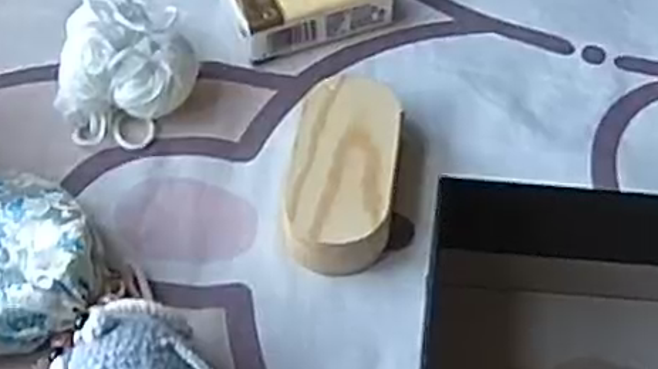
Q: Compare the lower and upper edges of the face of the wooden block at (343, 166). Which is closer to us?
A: lower
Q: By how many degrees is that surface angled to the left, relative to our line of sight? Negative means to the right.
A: 1
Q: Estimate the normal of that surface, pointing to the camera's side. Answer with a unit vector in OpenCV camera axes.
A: [-0.02, -0.61, -0.79]
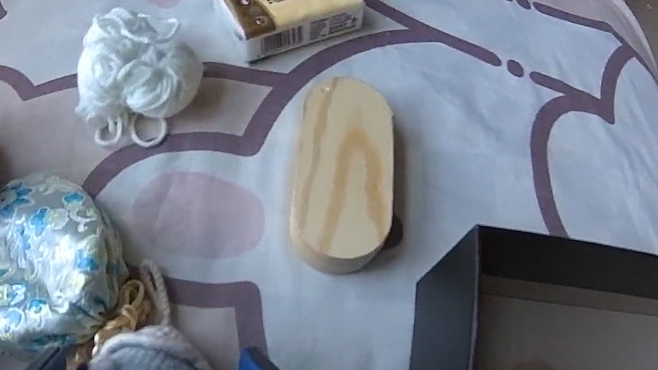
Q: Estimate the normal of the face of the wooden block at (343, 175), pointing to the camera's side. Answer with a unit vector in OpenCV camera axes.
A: [0.11, -0.45, -0.89]
